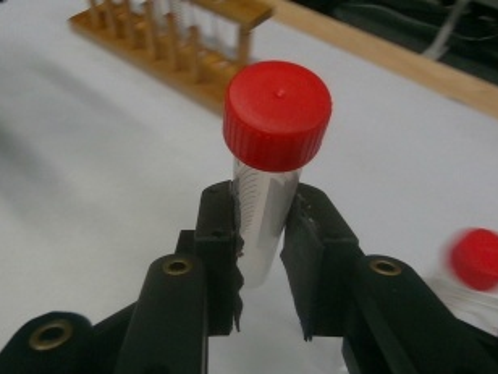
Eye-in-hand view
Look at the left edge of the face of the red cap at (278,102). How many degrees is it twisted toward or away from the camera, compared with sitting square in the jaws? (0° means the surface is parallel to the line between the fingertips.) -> away by 2 degrees
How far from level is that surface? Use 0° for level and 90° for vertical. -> 12 degrees
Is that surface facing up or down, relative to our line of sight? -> up
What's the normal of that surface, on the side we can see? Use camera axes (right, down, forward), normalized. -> [0.03, -0.44, -0.90]
